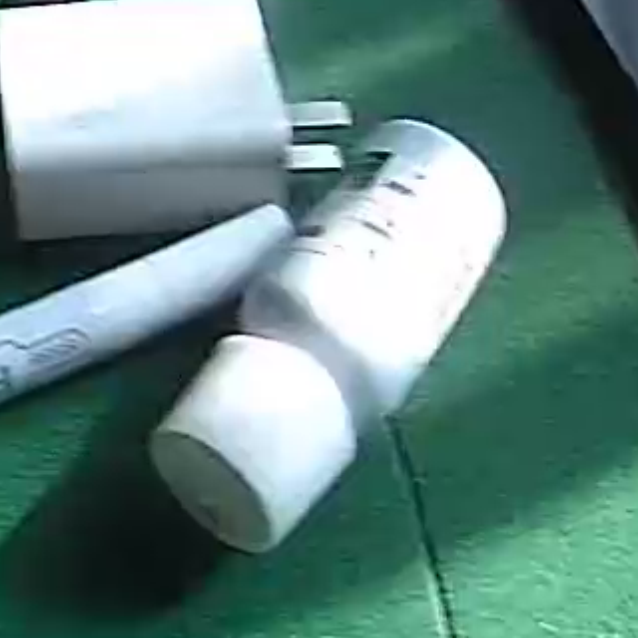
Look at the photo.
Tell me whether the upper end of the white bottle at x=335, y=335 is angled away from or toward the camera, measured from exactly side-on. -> away
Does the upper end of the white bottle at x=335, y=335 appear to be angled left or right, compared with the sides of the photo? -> right
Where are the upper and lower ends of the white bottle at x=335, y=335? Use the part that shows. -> x=461, y=144 and x=194, y=517
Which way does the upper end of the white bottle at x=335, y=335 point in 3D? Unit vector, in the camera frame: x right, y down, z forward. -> [0.56, -0.70, 0.45]
